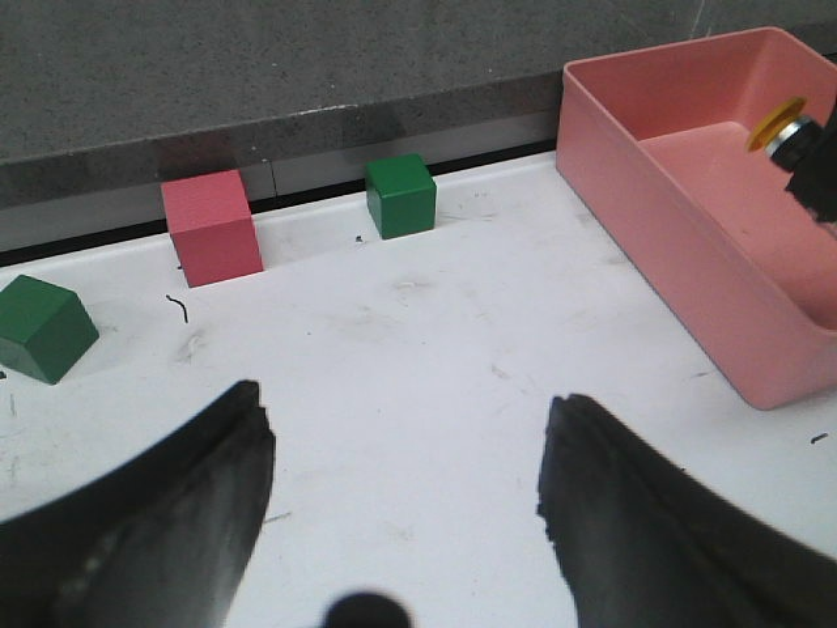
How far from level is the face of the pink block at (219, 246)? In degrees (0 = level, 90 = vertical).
88°
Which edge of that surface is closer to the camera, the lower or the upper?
Upper
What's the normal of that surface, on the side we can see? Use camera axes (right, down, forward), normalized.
x=0.35, y=0.74, z=-0.57
